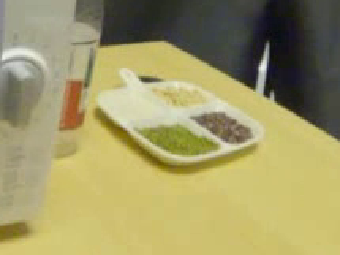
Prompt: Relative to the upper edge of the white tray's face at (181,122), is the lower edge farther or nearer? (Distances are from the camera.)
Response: Nearer.

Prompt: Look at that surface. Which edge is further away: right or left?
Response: The right edge.

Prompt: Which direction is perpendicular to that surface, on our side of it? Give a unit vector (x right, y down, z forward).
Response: (0.29, -0.81, -0.51)

